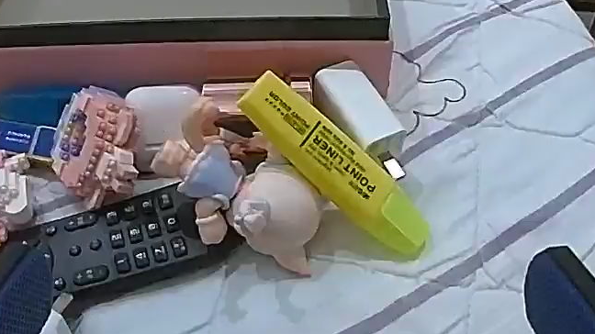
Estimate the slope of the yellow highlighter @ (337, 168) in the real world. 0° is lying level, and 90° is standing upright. 31 degrees
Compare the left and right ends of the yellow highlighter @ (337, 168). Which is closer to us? left
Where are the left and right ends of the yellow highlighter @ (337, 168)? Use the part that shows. (251, 86) and (422, 248)
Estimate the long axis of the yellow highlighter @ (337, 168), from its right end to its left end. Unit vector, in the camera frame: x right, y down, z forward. [-0.72, -0.68, -0.15]
